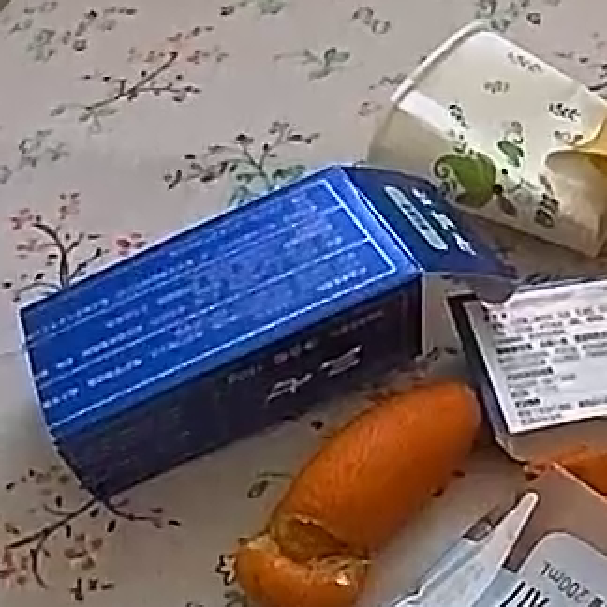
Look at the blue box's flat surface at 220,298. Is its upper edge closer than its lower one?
no
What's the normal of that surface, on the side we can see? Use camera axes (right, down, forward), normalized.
[-0.14, -0.68, -0.72]
